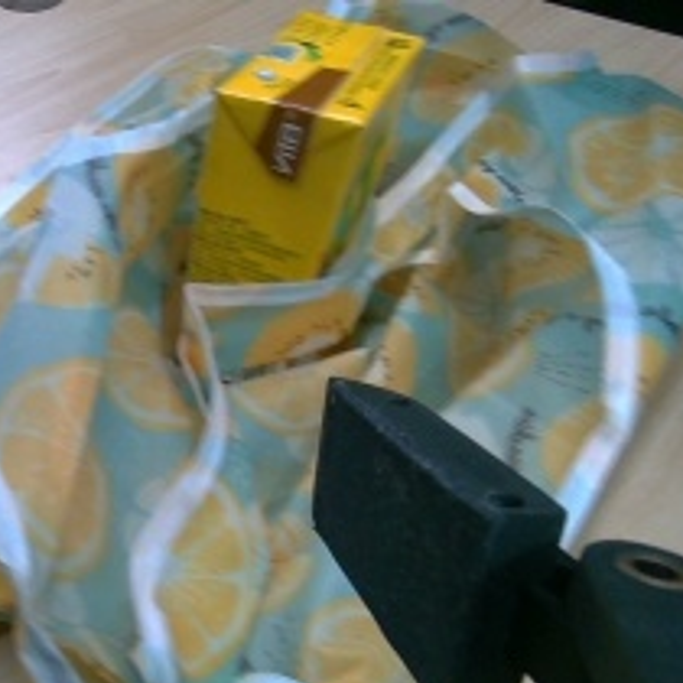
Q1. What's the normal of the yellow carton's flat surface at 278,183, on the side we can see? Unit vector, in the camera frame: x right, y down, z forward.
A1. x=-0.26, y=0.57, z=-0.78

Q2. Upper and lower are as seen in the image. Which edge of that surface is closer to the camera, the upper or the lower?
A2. The upper edge

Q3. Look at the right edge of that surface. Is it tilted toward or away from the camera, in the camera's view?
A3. Toward the camera

